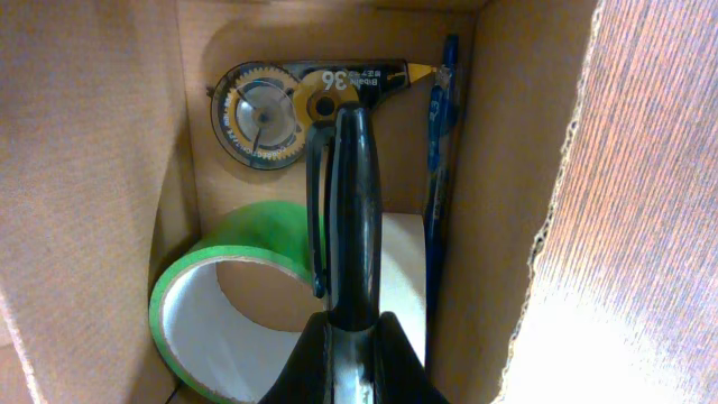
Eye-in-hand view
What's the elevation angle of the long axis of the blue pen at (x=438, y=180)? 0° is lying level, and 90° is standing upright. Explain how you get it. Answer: Ends: upper (x=445, y=35); lower (x=430, y=318)
Axis, lower to upper (right, down, forward): x=-0.01, y=-0.96, z=-0.29
Up: x=-0.11, y=0.35, z=-0.93
Result: 3°
